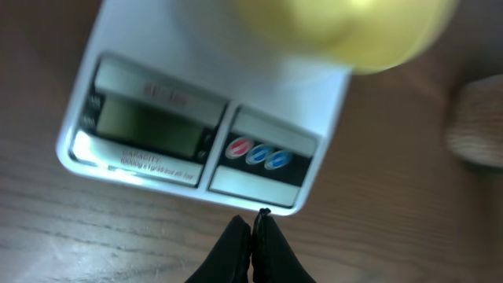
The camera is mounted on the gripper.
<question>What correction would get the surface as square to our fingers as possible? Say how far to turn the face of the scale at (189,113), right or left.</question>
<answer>Turn it 23° left.</answer>
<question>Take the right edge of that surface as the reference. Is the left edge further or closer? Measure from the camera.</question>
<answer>Closer.</answer>
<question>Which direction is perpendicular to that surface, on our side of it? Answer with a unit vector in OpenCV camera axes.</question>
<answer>[0.38, 0.20, -0.90]</answer>
